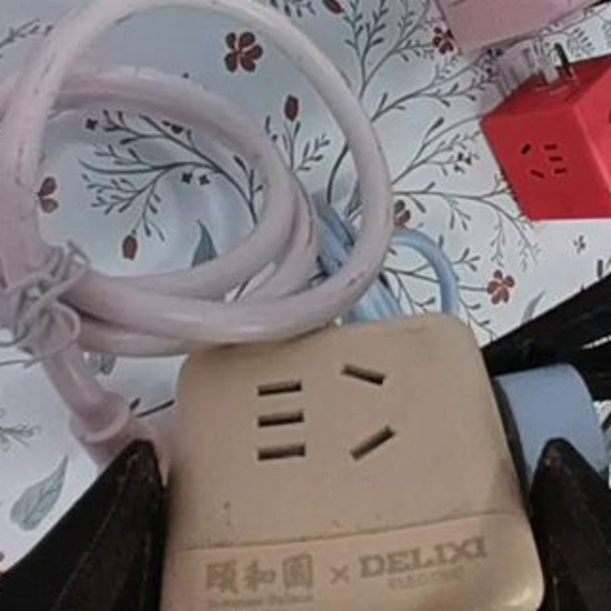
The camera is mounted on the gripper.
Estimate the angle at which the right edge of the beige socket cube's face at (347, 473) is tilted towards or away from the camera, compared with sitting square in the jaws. 6 deg towards
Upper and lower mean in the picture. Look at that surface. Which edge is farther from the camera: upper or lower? upper
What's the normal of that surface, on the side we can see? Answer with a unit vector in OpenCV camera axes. (-0.15, -0.63, -0.76)
